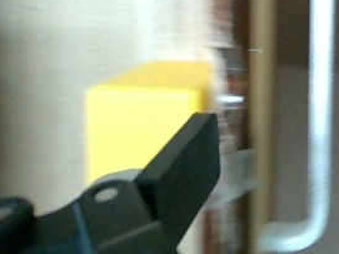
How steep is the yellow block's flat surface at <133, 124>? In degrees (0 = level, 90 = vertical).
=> 4°
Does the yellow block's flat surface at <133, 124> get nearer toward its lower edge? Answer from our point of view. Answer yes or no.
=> no
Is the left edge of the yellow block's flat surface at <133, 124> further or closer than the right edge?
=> further
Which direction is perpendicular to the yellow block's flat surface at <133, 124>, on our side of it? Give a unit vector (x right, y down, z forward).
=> x=-0.50, y=0.26, z=-0.82
